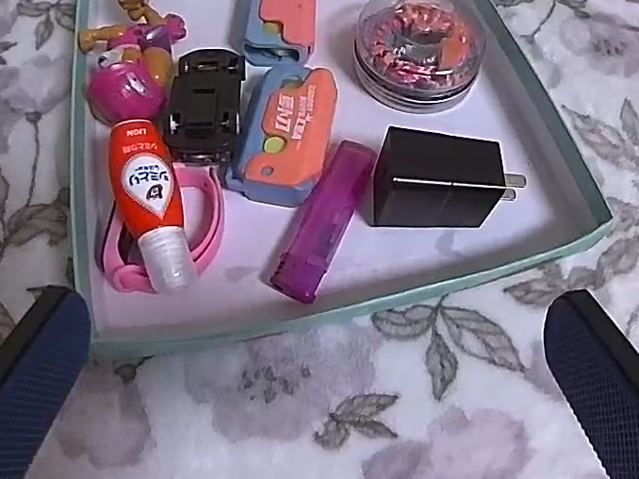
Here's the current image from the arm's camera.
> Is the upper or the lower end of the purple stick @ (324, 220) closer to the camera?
Lower.
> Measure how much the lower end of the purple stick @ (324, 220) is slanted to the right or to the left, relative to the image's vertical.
Left by 26 degrees.
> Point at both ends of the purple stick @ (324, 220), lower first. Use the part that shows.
(286, 296) and (361, 144)
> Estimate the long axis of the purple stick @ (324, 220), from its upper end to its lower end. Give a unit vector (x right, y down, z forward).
[-0.40, 0.82, -0.42]
